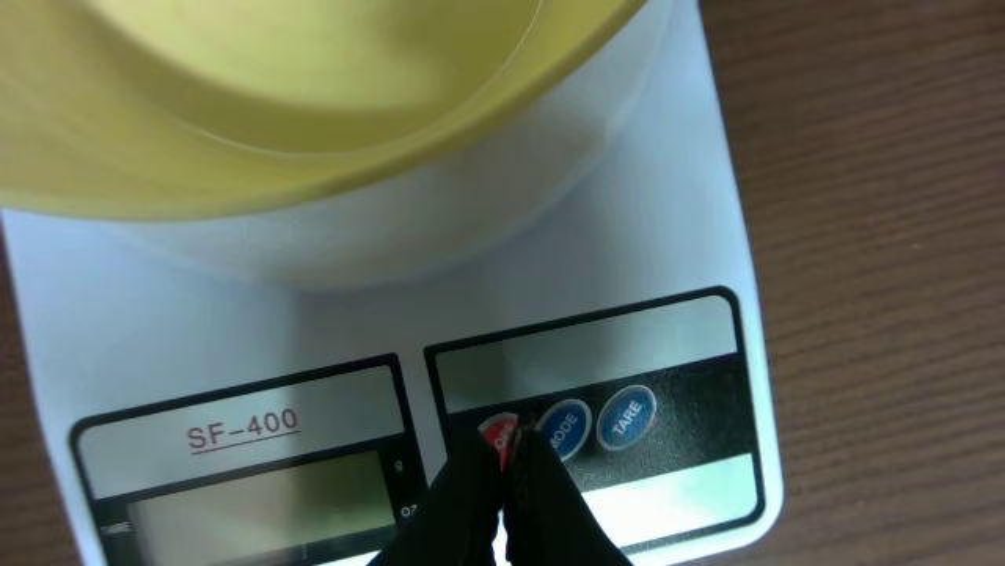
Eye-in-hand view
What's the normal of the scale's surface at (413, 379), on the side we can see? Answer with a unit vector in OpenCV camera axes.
(0.07, 0.07, -1.00)
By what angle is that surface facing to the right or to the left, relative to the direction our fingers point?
right by 5°
